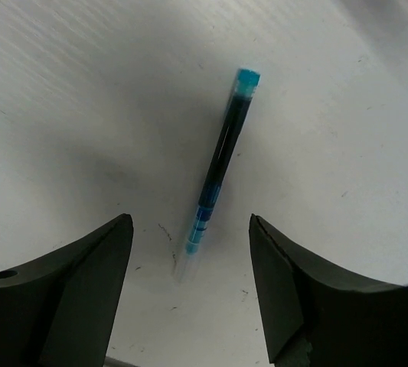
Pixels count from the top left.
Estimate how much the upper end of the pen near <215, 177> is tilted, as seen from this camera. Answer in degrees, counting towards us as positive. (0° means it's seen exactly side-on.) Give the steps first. Ends: upper <250, 70>; lower <180, 281>
Axis, lower to upper (right, down, forward): x=0.26, y=-0.84, z=-0.48
Result: 31
